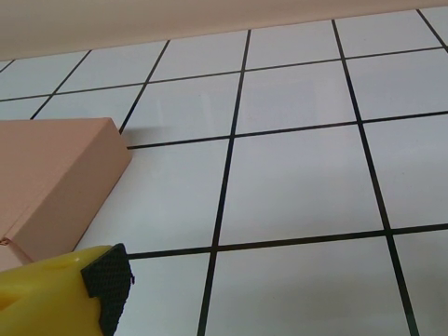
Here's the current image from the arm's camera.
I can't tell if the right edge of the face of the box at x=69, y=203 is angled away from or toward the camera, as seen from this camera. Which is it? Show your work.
Normal (right, down, forward): x=0.93, y=-0.03, z=-0.37
Result: Away.

